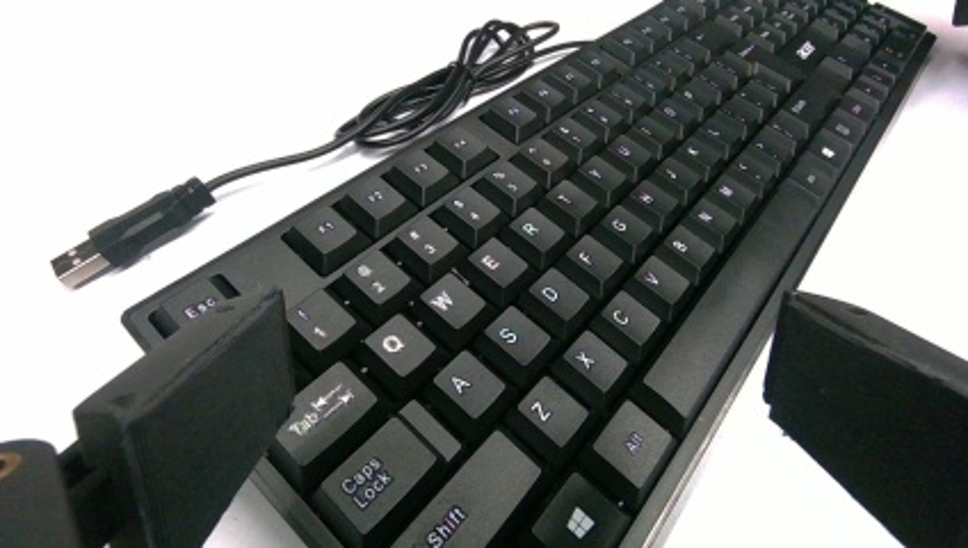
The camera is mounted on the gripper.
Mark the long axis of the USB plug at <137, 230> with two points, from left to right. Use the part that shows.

<58, 278> and <206, 188>

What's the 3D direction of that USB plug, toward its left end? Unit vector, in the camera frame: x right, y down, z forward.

x=-0.66, y=0.62, z=-0.43

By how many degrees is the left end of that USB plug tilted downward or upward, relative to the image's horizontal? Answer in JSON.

{"direction": "down", "degrees": 31}

